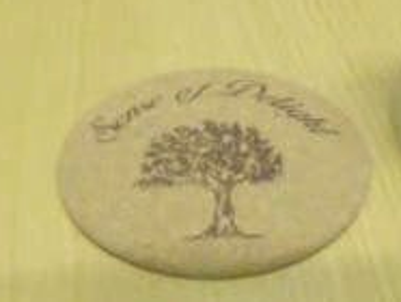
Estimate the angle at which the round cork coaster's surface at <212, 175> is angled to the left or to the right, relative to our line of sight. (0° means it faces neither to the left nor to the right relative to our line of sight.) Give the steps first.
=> Normal (right, down, forward): [-0.01, -0.69, -0.72]
Result: To the right by 1°
